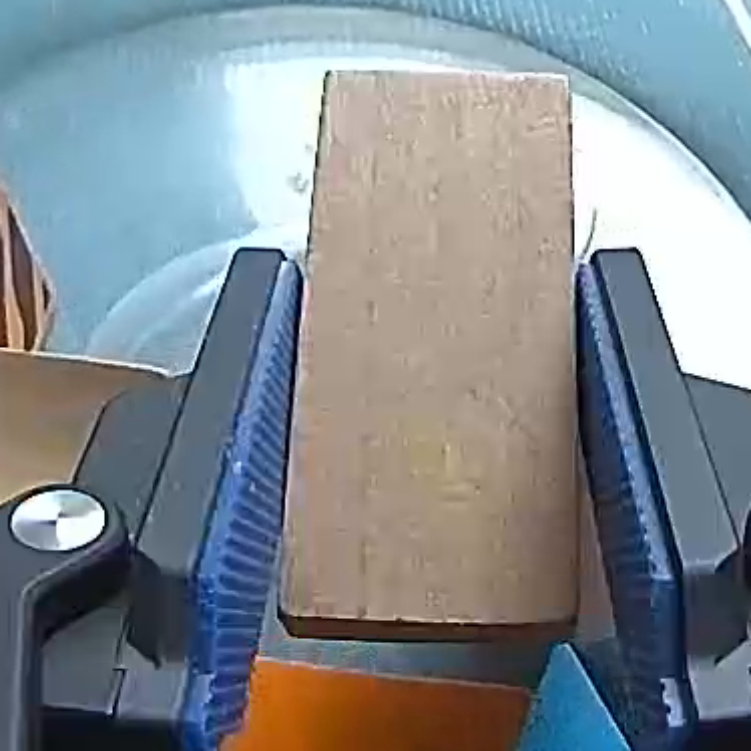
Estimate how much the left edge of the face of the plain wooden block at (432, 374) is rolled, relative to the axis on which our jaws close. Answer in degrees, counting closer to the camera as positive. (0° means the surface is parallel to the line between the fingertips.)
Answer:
1
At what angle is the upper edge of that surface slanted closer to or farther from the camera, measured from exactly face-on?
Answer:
farther by 23 degrees
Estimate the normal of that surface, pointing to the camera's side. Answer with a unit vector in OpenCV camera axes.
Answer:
[-0.02, -0.39, -0.92]
